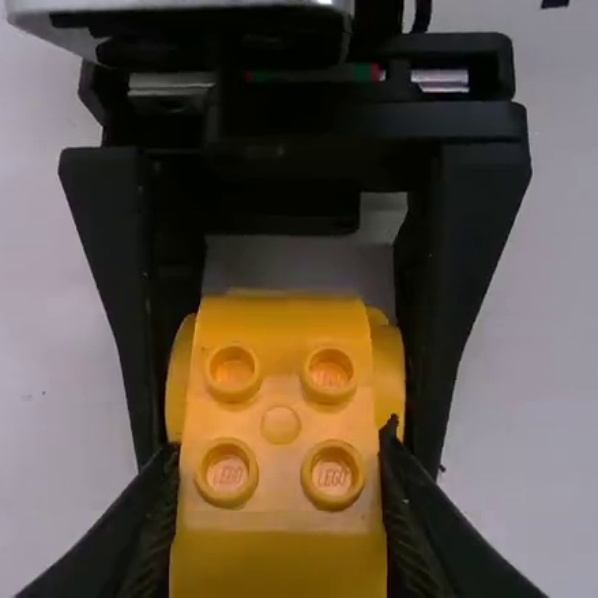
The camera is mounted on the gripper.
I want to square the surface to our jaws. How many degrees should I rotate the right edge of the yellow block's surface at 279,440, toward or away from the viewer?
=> 0 degrees
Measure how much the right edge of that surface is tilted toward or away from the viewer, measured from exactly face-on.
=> 0 degrees
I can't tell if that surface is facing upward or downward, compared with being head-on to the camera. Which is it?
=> Up
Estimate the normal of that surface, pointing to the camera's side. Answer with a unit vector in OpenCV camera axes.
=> x=0.02, y=-0.43, z=-0.90
